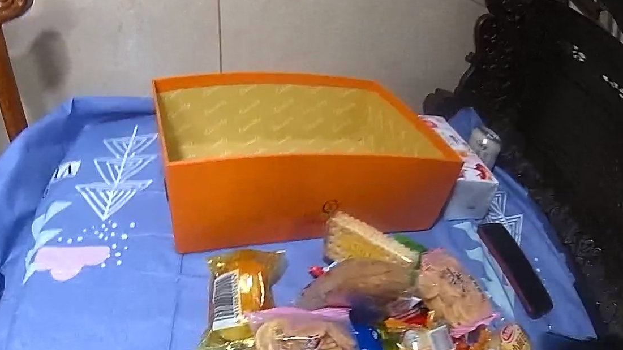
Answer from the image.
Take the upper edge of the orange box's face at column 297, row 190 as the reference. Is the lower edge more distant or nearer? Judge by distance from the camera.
More distant.
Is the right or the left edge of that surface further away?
Right.
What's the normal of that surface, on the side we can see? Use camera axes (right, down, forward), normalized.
x=0.35, y=0.60, z=-0.71
